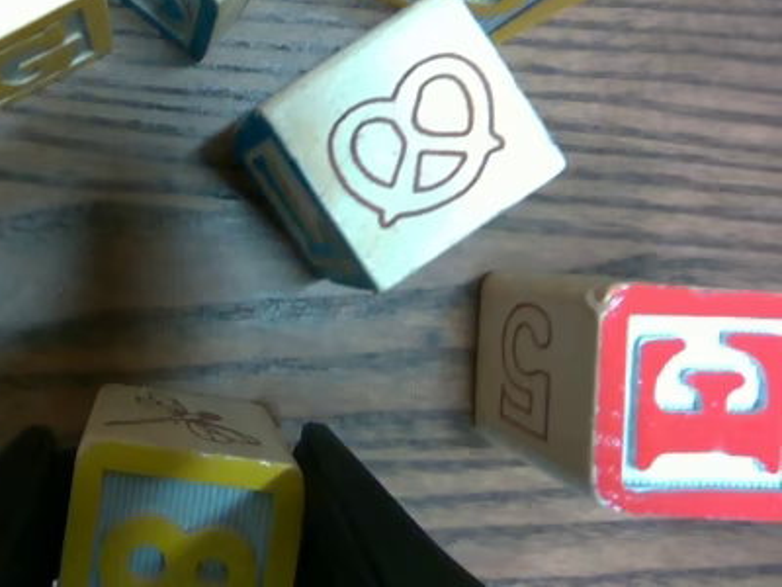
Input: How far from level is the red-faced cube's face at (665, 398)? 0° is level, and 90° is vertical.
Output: 0 deg.
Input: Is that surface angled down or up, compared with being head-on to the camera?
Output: Down.
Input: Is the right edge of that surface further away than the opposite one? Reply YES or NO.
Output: YES
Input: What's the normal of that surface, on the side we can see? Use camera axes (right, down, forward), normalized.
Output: x=0.35, y=0.08, z=-0.93
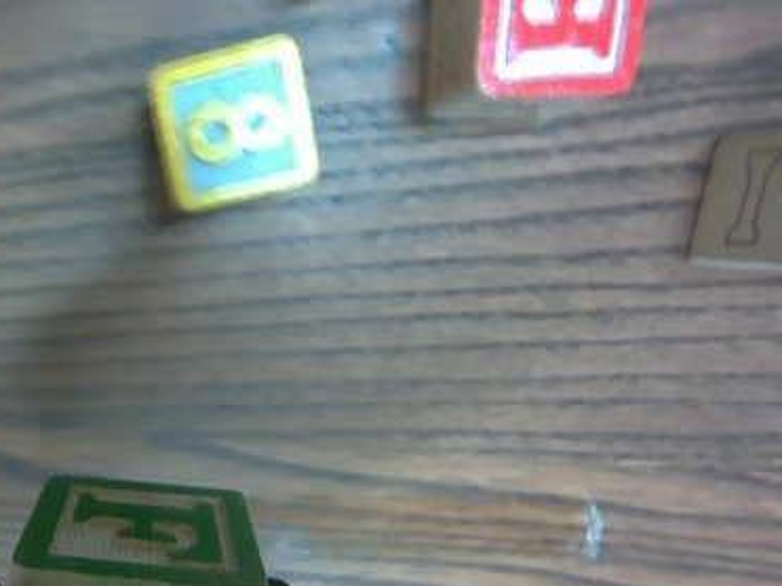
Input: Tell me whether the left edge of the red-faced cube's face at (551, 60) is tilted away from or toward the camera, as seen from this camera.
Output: Toward the camera.
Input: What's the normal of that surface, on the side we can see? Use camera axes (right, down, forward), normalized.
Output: x=0.28, y=0.13, z=-0.95
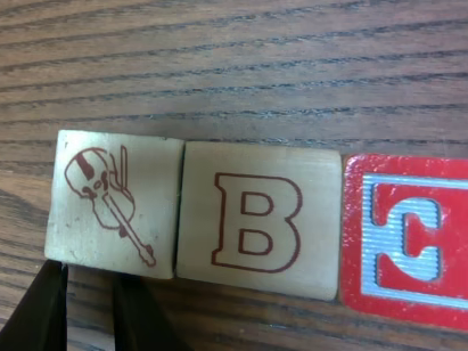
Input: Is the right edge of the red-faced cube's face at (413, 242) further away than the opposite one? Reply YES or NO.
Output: YES
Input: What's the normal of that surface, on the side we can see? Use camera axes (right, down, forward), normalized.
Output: x=0.08, y=-0.02, z=-1.00
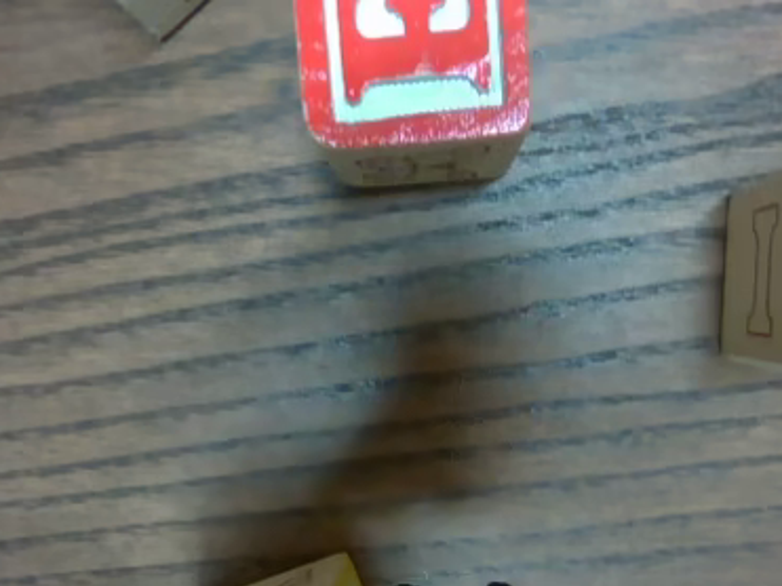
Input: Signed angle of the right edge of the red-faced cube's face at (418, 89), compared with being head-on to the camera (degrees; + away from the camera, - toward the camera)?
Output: -3
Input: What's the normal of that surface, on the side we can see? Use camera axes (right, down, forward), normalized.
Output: x=-0.09, y=0.01, z=-1.00
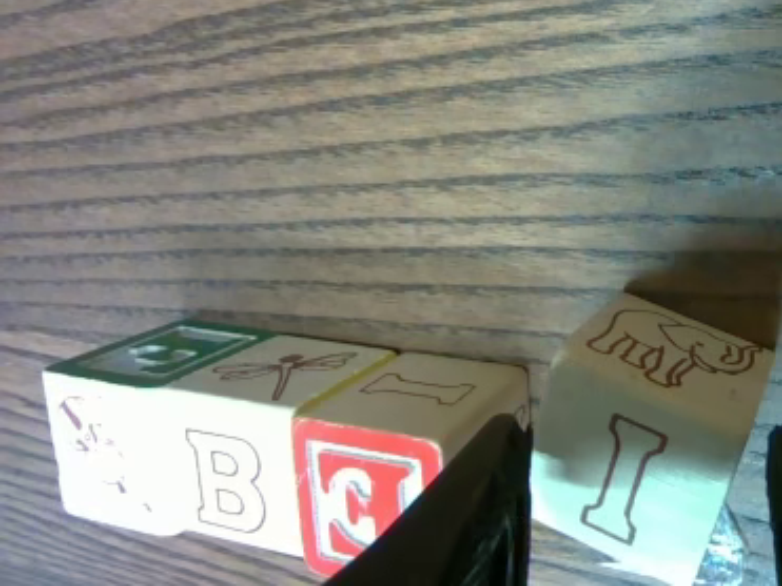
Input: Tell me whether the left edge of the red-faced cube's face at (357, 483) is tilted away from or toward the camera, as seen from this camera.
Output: Away from the camera.
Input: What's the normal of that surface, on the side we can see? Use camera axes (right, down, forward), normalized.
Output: x=-0.61, y=0.24, z=-0.76
